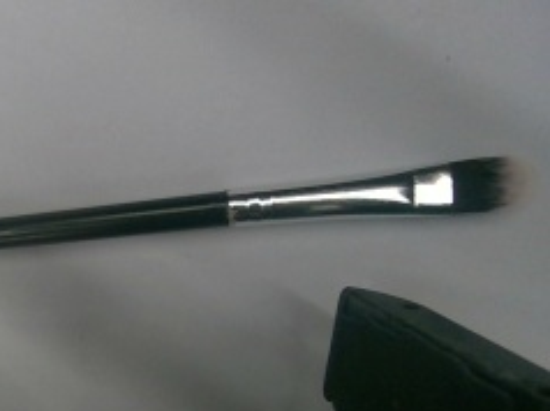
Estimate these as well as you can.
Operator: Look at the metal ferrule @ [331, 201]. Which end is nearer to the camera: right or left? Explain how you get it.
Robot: Ends: right [454, 190]; left [229, 209]
Axis, left to right (right, down, forward): x=0.99, y=-0.06, z=0.15
Result: Left
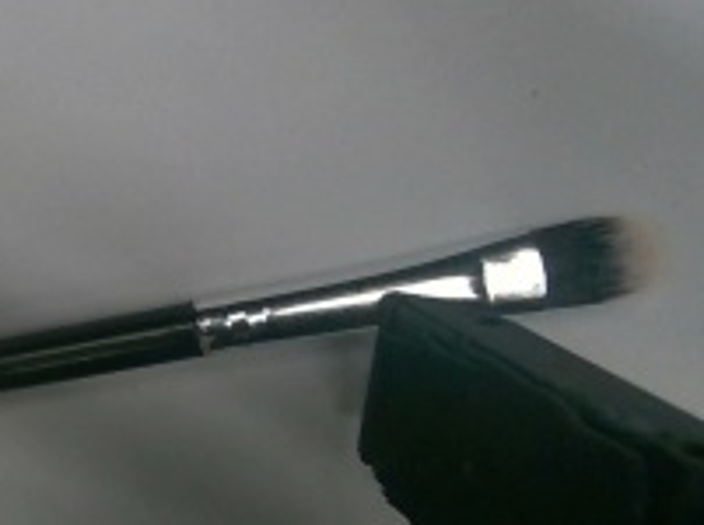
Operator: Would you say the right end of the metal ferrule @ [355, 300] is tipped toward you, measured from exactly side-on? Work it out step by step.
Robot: Ends: right [542, 259]; left [199, 335]
Axis, left to right (right, down, forward): x=0.94, y=-0.24, z=0.24
Result: No
